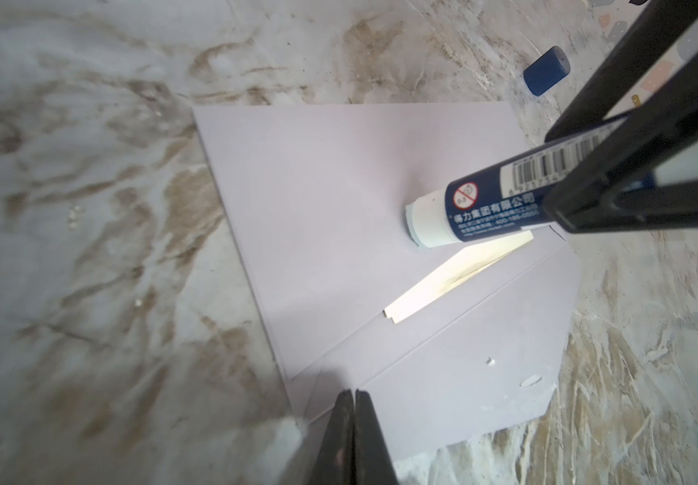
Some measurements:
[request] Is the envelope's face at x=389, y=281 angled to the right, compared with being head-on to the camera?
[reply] yes
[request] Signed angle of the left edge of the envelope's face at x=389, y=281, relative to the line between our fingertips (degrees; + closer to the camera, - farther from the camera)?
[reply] 27
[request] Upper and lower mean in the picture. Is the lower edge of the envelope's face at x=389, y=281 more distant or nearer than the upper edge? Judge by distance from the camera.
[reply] nearer
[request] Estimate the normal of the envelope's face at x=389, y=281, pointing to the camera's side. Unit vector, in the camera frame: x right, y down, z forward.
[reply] (0.44, -0.28, -0.85)
